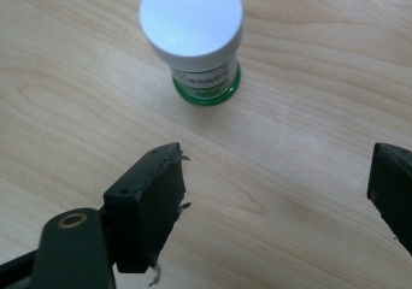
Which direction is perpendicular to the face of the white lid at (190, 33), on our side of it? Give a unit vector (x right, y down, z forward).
[-0.12, -0.21, -0.97]
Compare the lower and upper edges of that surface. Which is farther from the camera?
the upper edge
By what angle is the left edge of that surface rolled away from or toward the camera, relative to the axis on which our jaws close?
toward the camera by 3°
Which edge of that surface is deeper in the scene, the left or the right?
the left edge
